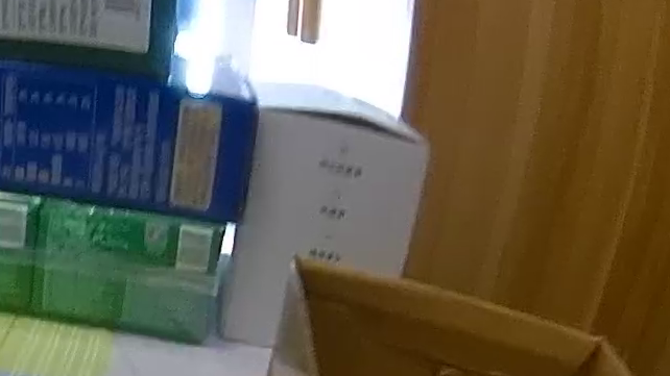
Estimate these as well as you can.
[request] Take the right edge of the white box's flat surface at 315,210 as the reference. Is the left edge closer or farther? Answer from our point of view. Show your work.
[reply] Normal (right, down, forward): [0.22, 0.28, -0.93]
Result: closer
